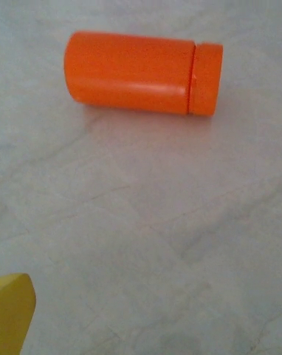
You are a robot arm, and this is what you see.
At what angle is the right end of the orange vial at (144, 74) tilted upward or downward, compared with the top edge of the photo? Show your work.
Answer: Ends: right (219, 84); left (64, 64)
Result: Downward by 7°
